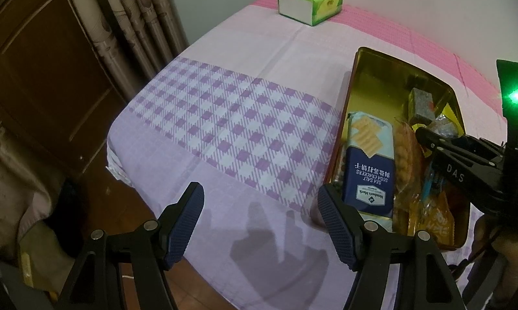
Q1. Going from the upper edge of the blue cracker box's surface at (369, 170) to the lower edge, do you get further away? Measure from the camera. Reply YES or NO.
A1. NO

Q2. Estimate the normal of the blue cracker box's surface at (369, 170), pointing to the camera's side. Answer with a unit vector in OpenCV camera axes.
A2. [0.03, -0.45, -0.89]

